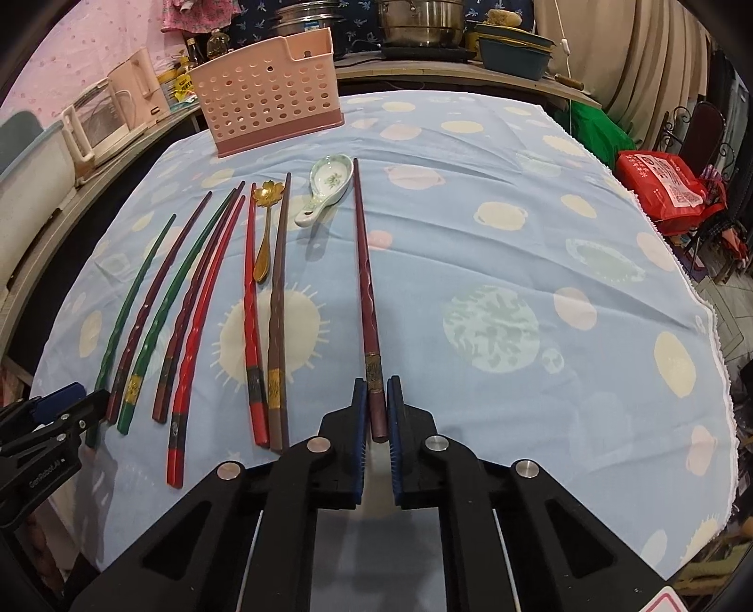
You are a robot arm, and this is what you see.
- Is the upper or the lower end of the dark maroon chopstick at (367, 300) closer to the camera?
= the lower end
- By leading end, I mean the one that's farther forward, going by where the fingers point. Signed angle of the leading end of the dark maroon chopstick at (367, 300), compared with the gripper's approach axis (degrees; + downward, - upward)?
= -41
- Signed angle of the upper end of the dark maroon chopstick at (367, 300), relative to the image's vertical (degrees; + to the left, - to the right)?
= 5
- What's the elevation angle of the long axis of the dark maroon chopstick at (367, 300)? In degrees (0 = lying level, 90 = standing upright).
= 0 degrees
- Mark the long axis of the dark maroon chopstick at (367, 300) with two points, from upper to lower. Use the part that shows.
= (355, 158) and (380, 443)
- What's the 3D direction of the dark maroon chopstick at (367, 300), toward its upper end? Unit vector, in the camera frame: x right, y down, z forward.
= [-0.09, -0.80, 0.59]
